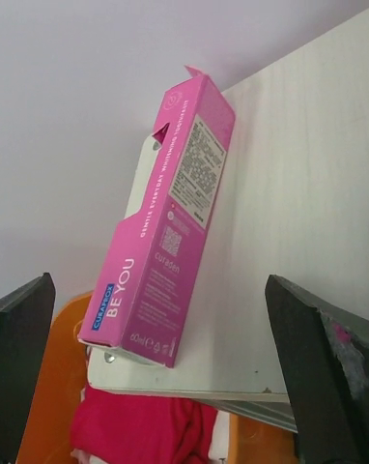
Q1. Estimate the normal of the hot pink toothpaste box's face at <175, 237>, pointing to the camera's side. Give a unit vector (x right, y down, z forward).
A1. (0.76, -0.07, -0.64)

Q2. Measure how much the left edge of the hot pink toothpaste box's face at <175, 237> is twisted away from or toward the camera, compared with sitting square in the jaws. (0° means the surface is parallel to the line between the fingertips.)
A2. 47 deg toward

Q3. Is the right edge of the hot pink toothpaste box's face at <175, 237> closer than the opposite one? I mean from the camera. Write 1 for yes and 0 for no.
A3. 0

